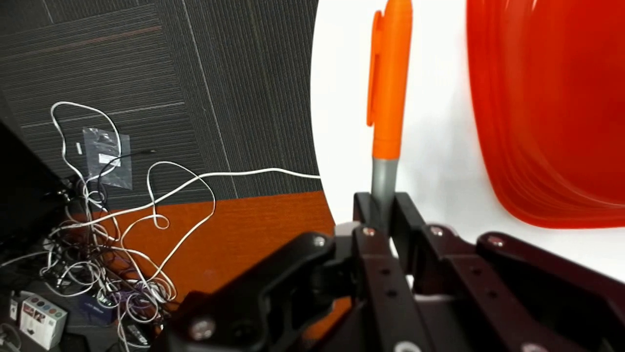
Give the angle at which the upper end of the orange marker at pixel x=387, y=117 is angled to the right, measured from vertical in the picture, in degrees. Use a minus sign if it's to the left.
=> 3
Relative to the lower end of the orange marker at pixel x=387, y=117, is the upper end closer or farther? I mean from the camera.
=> Closer.
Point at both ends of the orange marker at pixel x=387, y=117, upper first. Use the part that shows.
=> x=394, y=0 and x=381, y=224
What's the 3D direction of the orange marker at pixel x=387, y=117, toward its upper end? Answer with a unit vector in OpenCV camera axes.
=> [-0.01, -0.95, -0.30]
